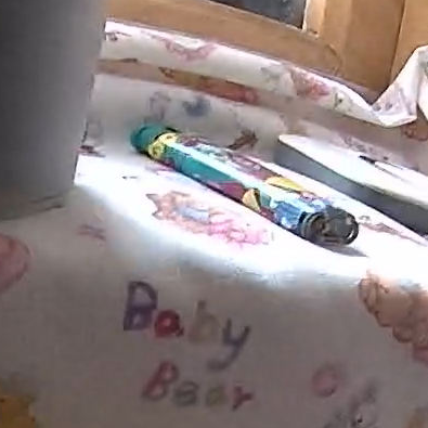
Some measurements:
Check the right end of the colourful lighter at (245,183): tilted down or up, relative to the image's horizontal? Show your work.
Ends: right (354,242); left (132,133)
Result: Down
